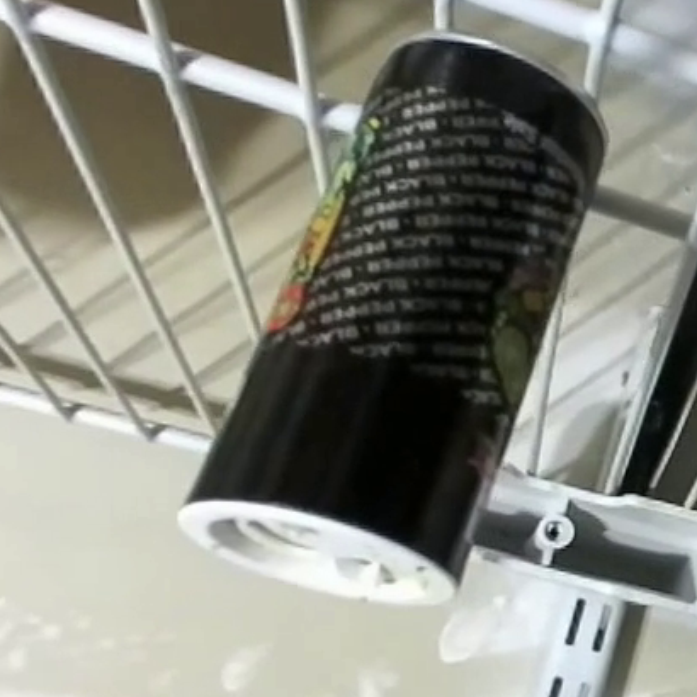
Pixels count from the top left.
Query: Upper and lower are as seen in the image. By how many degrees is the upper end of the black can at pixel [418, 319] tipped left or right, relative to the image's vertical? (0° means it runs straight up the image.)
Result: Right by 22°
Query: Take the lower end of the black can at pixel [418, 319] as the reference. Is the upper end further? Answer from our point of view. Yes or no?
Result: Yes
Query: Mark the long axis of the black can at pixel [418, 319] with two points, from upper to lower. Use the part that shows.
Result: [524, 57] and [310, 587]
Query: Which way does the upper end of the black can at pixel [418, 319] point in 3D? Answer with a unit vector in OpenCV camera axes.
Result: x=0.35, y=-0.88, z=0.33
